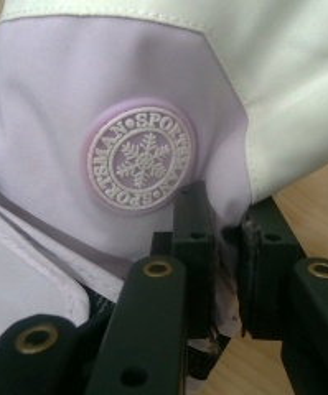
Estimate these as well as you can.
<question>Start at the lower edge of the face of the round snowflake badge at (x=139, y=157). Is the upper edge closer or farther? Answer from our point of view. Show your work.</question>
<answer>Normal (right, down, forward): x=0.17, y=0.48, z=-0.86
Result: Closer.</answer>
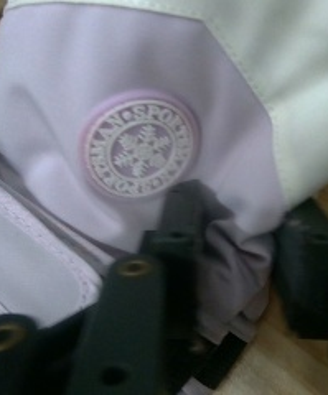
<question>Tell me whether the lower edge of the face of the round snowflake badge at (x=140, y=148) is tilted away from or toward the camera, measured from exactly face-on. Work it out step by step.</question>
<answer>Normal (right, down, forward): x=-0.10, y=0.41, z=-0.91
Result: Away.</answer>
